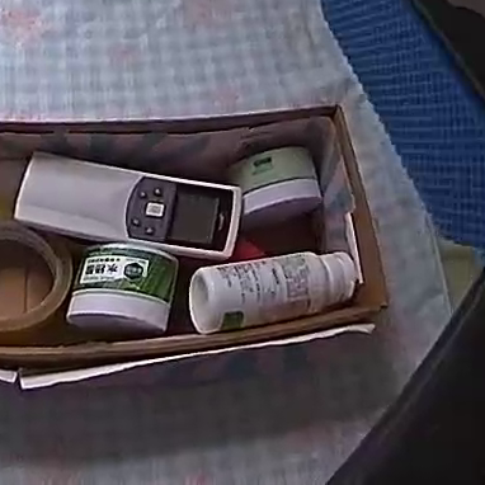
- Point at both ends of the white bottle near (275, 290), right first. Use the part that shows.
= (360, 274) and (189, 301)
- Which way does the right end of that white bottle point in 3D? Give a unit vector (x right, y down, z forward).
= [0.93, -0.07, 0.36]
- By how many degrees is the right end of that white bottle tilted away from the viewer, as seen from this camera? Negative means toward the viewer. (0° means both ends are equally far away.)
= 23
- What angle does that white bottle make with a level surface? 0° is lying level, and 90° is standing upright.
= 5 deg.
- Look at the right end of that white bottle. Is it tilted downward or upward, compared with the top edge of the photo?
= Up.
